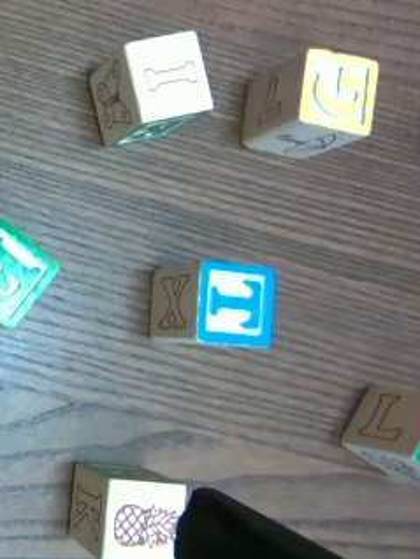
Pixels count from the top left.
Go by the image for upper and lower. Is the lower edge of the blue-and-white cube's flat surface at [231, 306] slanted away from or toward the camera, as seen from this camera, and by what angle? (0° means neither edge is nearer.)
6 degrees toward
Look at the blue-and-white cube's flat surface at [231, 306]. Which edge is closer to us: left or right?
left
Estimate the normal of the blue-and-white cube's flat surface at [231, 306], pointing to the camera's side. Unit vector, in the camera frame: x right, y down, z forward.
(0.57, -0.12, -0.81)
